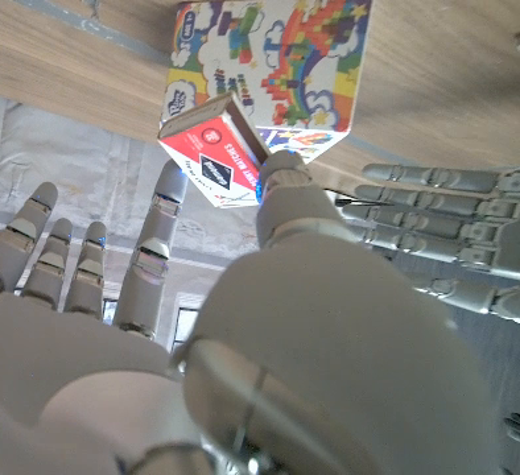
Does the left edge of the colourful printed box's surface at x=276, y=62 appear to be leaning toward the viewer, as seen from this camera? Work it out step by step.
Normal (right, down, forward): [0.20, -0.03, -0.98]
Result: yes
